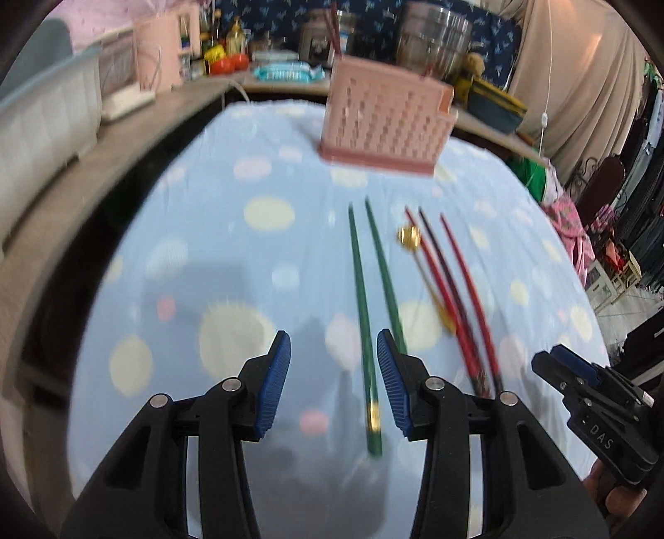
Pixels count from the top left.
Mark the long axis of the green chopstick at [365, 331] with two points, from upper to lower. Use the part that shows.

[349, 204] and [375, 457]

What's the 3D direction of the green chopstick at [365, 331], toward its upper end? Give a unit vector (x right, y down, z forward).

(-0.04, -0.81, 0.58)

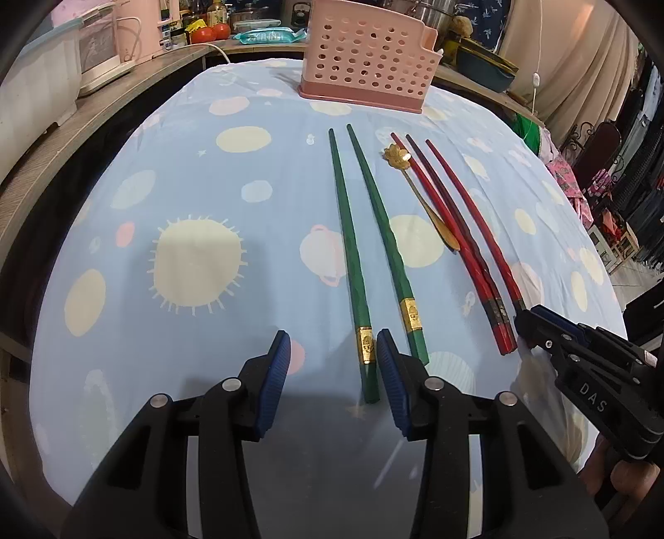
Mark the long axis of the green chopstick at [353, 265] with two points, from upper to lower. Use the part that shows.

[330, 129] and [372, 403]

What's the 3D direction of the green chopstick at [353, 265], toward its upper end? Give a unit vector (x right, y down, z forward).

(-0.09, -0.86, 0.50)

